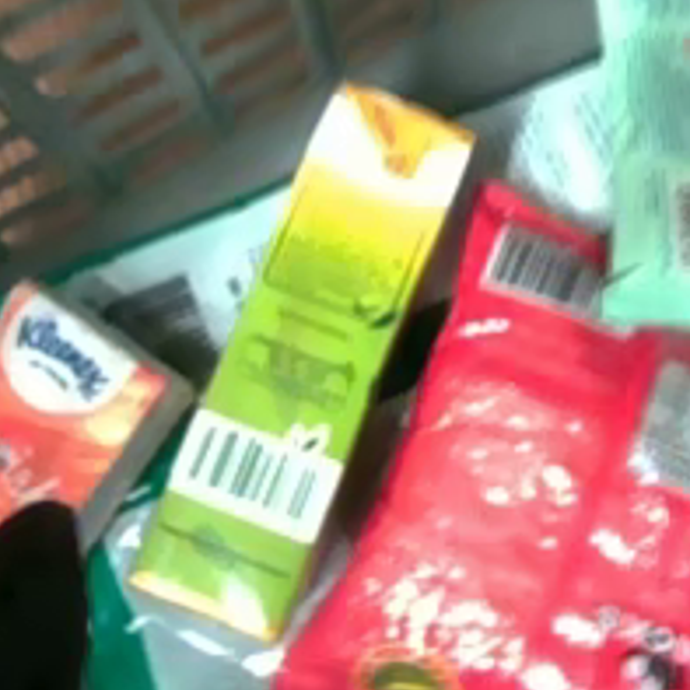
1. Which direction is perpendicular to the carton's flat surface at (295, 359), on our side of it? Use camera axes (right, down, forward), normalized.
[-0.05, -0.11, -0.99]
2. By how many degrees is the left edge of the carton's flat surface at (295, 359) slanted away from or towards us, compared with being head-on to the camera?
Away by 5 degrees.
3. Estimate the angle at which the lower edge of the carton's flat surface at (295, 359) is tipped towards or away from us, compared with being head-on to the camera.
Towards by 6 degrees.
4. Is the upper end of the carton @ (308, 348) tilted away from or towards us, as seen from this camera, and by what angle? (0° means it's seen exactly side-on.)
Away by 4 degrees.
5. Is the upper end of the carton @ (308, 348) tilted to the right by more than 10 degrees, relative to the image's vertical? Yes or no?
Yes.
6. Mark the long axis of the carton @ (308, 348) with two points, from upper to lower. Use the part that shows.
(410, 105) and (197, 613)
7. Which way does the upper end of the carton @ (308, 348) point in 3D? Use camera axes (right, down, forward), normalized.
[0.38, -0.92, 0.09]
